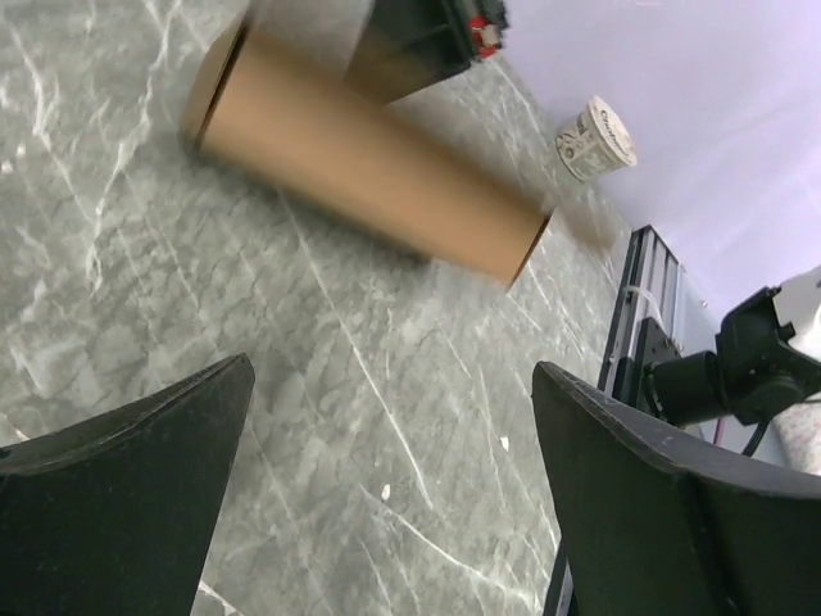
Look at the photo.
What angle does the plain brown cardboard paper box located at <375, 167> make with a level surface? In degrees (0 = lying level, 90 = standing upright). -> 4°.
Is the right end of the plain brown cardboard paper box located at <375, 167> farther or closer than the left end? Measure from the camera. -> Farther.
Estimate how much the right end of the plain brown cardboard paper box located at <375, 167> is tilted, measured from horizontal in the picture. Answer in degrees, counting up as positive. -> -29
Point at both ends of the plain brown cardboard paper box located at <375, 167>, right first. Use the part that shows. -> <531, 252> and <198, 71>
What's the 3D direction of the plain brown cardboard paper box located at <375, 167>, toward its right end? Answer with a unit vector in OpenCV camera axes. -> x=0.82, y=0.34, z=0.46
